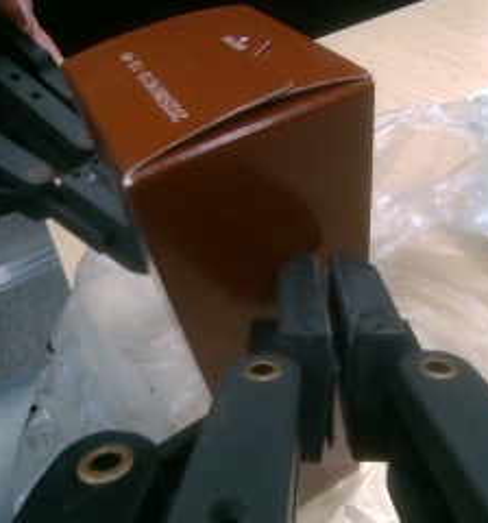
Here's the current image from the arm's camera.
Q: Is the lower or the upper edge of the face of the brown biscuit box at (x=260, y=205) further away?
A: The lower edge.
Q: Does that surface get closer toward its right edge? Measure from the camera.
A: No.
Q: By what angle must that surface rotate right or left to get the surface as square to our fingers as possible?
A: Turn it 28° left.
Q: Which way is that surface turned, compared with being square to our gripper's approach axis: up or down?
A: Down.
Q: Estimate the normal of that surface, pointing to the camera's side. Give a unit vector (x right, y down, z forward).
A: [0.38, 0.62, -0.69]
